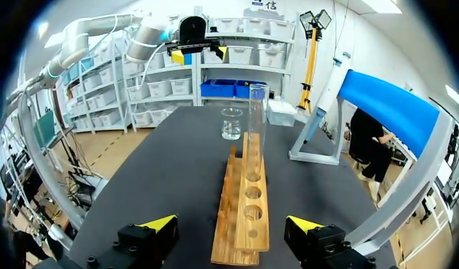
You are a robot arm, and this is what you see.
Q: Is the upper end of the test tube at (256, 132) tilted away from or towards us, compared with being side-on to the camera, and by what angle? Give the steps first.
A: Ends: upper (258, 84); lower (252, 181)
Axis, lower to upper (right, down, forward): x=-0.03, y=-0.90, z=-0.43
Result: towards by 27 degrees
